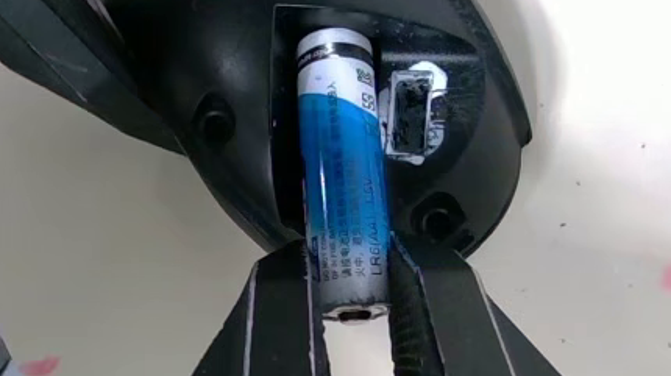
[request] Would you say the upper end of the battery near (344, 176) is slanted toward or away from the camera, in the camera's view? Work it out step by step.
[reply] Ends: upper (332, 28); lower (354, 321)
Axis, lower to upper (right, down, forward): x=-0.07, y=-0.95, z=0.32
Result: away
